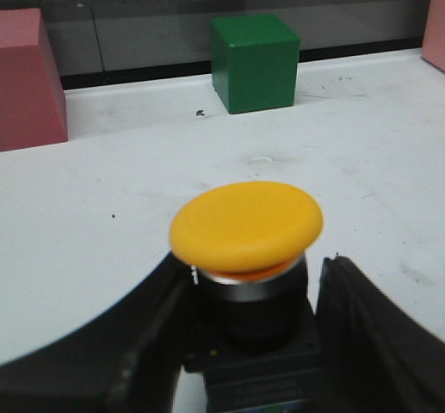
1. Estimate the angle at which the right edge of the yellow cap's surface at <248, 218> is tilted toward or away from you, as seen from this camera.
4° toward
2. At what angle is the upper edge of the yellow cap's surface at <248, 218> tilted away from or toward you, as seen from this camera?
54° away
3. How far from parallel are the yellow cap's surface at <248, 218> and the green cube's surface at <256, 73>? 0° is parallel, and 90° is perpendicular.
81°
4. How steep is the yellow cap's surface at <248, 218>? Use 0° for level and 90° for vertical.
9°
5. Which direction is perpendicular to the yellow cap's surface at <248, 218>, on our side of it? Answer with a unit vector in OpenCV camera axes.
[-0.08, -0.82, -0.56]
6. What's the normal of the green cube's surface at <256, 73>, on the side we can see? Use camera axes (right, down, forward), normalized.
[0.24, 0.66, -0.72]
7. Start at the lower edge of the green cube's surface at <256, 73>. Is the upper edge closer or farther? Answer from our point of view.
Closer
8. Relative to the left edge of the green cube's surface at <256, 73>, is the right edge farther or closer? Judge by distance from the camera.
Farther
